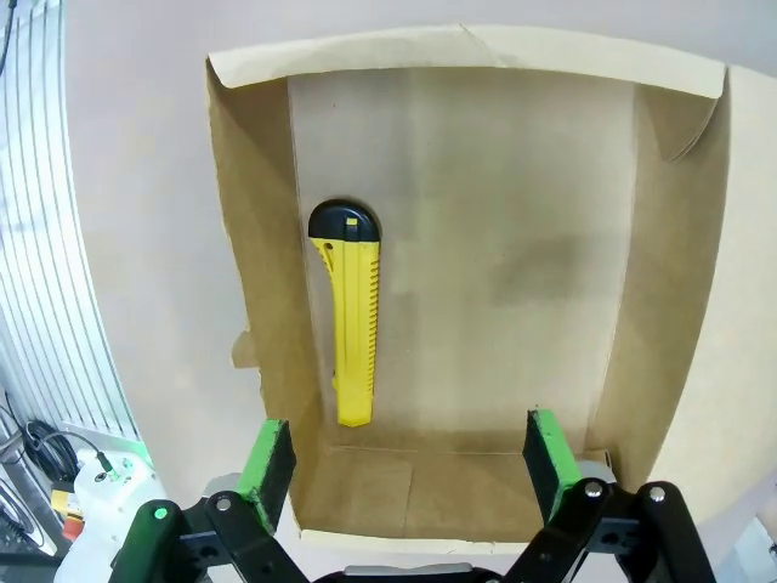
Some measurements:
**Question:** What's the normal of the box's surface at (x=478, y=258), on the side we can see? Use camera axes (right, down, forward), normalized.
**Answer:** (-0.14, 0.37, -0.92)

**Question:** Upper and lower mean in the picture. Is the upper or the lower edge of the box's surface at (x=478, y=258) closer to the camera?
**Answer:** upper

